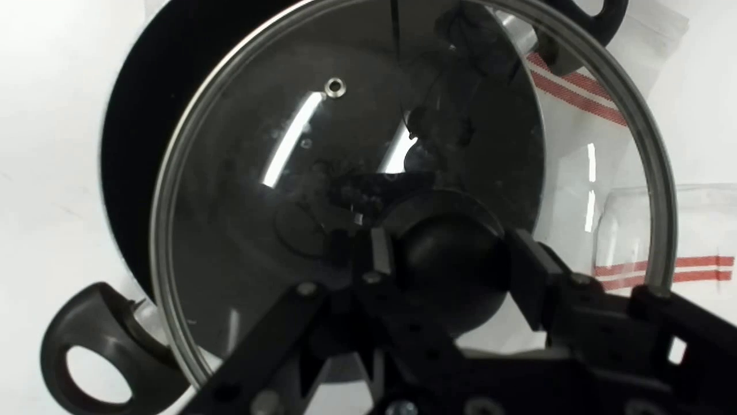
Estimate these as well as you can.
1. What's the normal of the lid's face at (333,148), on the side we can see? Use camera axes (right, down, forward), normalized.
(0.08, 0.08, -0.99)
